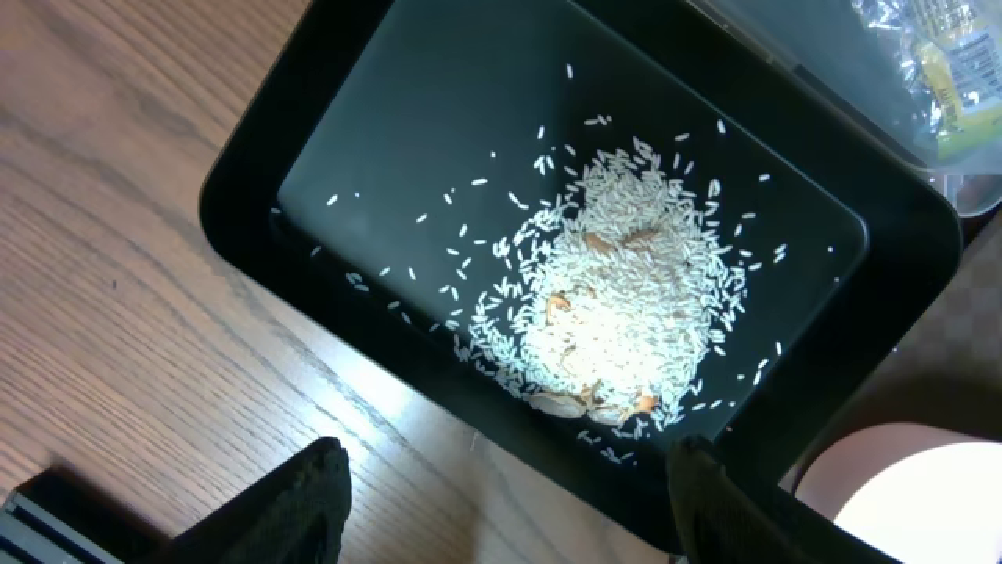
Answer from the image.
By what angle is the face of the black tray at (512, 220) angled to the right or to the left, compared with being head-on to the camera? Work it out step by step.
Normal (right, down, forward): x=-0.04, y=0.14, z=-0.99
Result: Left by 1 deg
